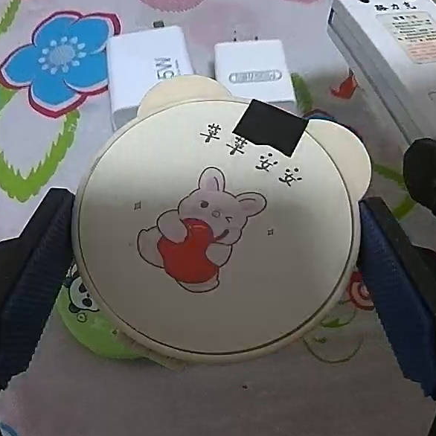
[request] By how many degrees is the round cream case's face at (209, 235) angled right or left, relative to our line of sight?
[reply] 0°
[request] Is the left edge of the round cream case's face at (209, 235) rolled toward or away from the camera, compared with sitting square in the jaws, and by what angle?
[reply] 0°
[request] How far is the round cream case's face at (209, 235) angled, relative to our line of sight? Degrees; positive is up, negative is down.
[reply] 18
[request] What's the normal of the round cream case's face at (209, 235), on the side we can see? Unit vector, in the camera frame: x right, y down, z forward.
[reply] [0.02, -0.34, -0.94]
